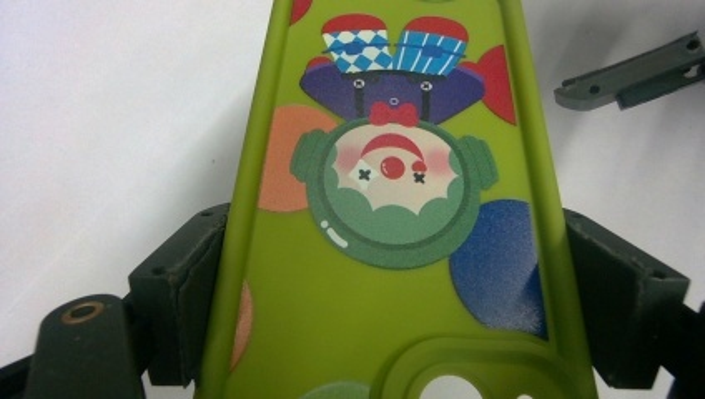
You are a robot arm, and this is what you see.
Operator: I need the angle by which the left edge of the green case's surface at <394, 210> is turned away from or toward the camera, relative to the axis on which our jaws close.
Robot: 1 deg away from the camera.
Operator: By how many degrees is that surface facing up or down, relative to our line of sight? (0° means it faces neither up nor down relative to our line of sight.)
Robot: 21 deg up.
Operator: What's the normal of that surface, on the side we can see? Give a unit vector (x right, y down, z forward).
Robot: (-0.03, -0.39, -0.92)
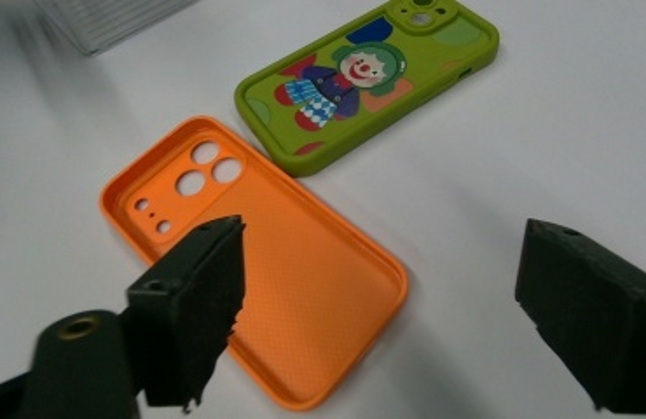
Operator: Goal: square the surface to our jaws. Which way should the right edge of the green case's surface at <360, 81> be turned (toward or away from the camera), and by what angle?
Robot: Turn it 7 deg away from the camera.
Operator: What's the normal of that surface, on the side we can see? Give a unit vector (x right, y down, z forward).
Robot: (-0.16, -0.47, -0.87)
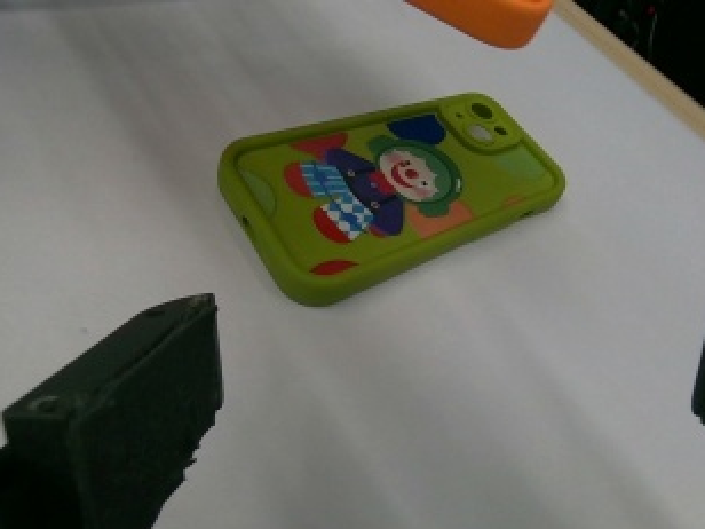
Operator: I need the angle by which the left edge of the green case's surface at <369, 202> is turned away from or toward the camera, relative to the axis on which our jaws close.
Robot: 17 deg toward the camera.
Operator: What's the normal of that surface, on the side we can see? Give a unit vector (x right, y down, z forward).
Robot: (0.21, -0.58, -0.79)
